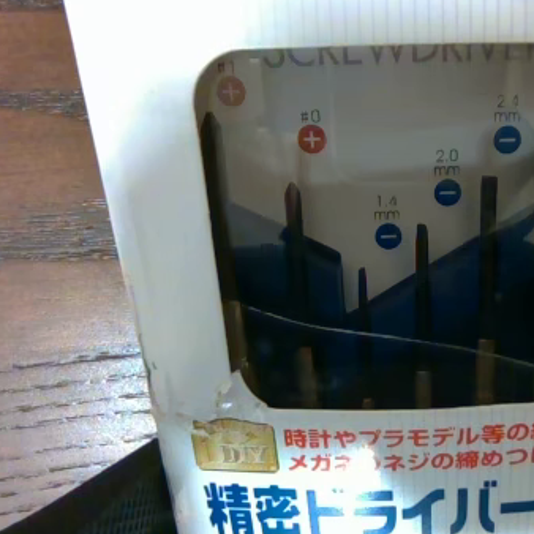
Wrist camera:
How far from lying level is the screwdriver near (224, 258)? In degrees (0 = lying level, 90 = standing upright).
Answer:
2 degrees.
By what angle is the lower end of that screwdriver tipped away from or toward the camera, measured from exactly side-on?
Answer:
Away from the camera by 13 degrees.
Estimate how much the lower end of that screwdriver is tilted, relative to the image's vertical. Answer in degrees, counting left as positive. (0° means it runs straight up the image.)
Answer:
-8
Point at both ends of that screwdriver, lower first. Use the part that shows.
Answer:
(244, 398) and (205, 113)
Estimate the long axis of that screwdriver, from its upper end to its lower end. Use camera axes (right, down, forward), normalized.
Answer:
x=0.11, y=0.96, z=0.24
